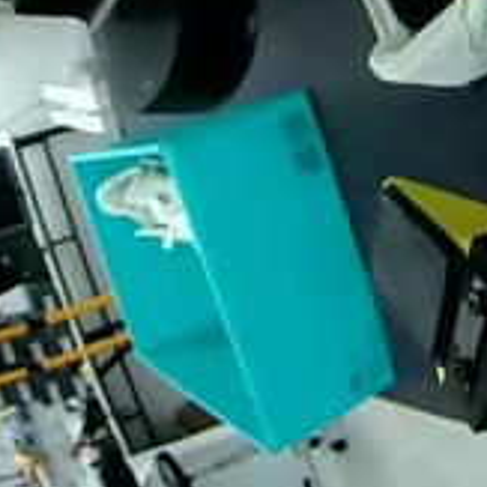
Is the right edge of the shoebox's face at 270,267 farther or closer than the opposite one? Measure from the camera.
farther

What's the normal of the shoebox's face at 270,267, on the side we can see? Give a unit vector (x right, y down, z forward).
[0.47, 0.09, -0.88]

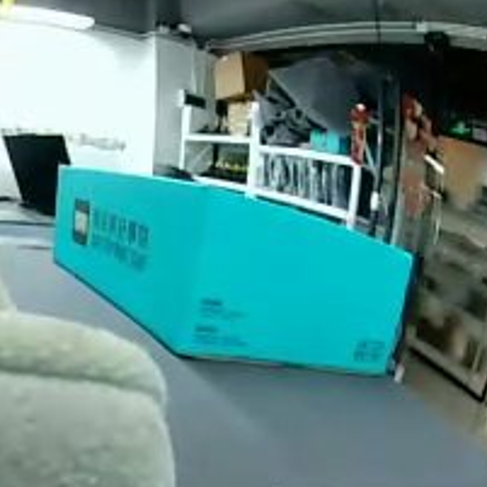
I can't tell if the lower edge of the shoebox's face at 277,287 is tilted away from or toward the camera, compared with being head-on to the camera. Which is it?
away from the camera

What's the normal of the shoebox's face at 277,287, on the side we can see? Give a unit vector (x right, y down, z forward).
[0.59, 0.20, -0.78]

